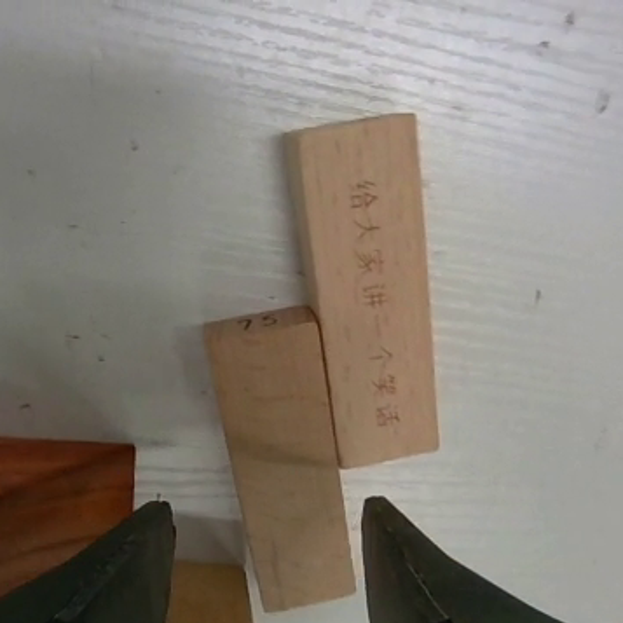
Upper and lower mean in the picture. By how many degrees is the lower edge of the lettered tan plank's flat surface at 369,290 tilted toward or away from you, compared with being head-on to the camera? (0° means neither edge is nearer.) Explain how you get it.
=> Normal (right, down, forward): [0.10, 0.29, -0.95]
Result: away by 15 degrees
